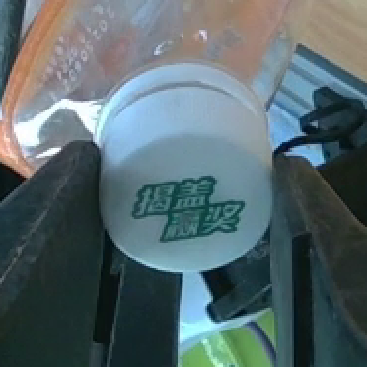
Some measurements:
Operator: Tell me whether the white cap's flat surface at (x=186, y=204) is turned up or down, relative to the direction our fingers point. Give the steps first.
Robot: Normal (right, down, forward): x=0.10, y=0.48, z=-0.87
Fingers: x=0.03, y=-0.86, z=0.52
Result: up
